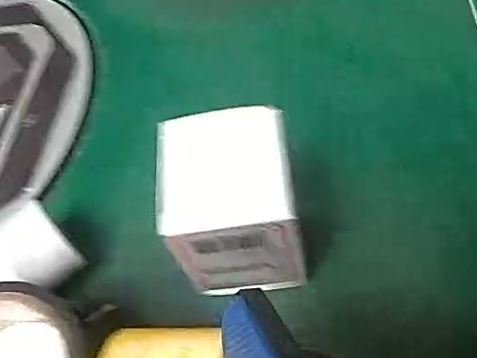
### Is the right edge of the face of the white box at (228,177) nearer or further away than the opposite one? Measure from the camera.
Nearer.

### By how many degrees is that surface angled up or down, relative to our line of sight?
28° up.

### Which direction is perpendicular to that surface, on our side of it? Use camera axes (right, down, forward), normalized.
(-0.19, -0.45, -0.87)

